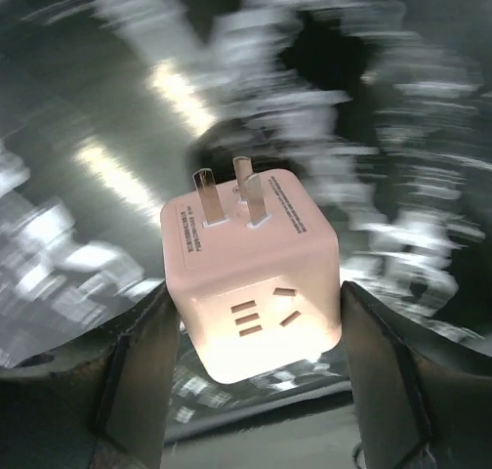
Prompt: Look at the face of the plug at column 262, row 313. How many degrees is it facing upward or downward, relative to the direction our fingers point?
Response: 17 deg up.

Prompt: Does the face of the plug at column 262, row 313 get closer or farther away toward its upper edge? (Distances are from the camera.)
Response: Closer.

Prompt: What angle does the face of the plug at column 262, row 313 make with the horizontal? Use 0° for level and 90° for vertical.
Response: 18 deg.

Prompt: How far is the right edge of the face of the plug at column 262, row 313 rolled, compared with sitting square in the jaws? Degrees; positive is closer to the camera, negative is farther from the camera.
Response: -11

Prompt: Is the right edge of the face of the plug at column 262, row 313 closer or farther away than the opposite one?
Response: Farther away.

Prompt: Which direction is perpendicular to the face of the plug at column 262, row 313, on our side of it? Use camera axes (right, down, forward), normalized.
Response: (0.14, 0.52, -0.84)

